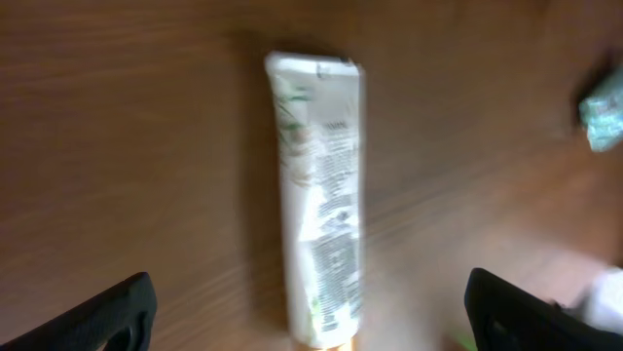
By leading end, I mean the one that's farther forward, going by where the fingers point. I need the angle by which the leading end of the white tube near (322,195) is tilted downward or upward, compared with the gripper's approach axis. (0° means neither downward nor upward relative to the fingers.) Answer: 72° up.
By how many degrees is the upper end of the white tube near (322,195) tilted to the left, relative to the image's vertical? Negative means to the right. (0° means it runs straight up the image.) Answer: 1
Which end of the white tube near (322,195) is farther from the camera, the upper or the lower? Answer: Lower.
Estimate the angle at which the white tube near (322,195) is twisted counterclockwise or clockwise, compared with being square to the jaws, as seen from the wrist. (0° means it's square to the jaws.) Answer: 2° CCW.
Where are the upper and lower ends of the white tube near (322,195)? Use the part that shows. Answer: (319,51) and (325,347)
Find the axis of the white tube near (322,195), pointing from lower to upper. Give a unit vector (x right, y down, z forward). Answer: (-0.03, -0.99, -0.13)
